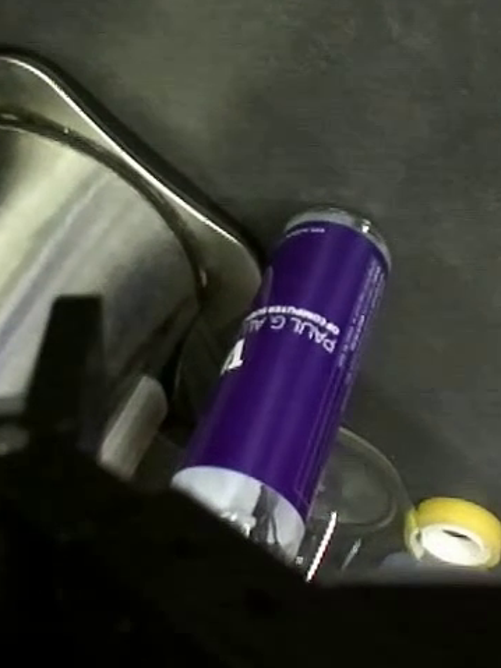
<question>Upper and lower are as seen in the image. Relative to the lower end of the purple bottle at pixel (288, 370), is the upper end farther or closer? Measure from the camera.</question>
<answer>Farther</answer>
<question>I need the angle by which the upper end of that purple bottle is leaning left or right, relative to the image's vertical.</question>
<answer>21 degrees right</answer>
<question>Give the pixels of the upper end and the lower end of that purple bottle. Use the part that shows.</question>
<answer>(348, 212) and (225, 535)</answer>
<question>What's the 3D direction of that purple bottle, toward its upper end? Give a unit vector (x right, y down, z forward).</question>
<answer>[0.31, -0.73, 0.61]</answer>
